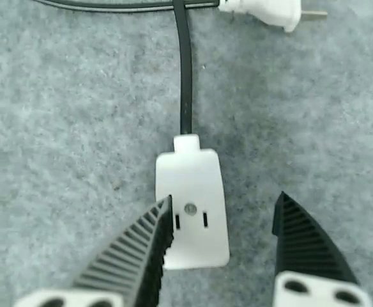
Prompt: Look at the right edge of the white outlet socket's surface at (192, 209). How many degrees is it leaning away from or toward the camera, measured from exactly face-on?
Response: 0°

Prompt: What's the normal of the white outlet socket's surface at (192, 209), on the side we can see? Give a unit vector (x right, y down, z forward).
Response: x=-0.03, y=-0.13, z=-0.99

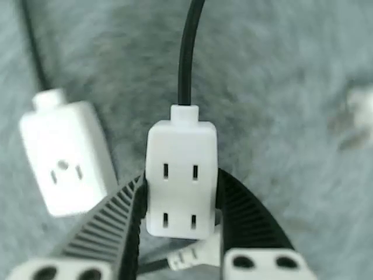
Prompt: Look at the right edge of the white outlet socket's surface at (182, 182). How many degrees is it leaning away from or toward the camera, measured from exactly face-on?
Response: 4° toward

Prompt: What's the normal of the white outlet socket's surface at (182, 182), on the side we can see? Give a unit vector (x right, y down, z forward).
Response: x=-0.06, y=0.18, z=-0.98

